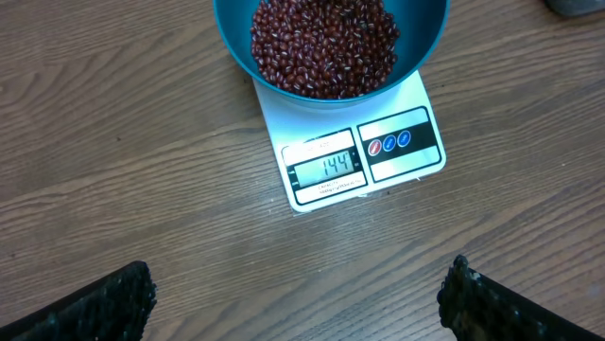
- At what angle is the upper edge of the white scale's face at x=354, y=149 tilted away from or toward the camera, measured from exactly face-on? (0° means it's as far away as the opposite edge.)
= away from the camera by 6 degrees
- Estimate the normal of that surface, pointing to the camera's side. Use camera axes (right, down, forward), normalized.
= [0.00, -0.04, -1.00]
